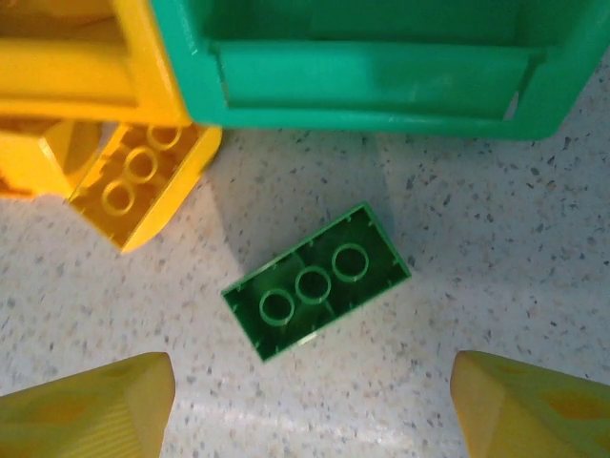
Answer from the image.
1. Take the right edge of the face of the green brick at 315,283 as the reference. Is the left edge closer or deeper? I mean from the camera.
deeper
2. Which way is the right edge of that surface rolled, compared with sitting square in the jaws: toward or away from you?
toward me
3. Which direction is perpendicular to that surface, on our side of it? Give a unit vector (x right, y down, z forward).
[-0.18, -0.04, -0.98]
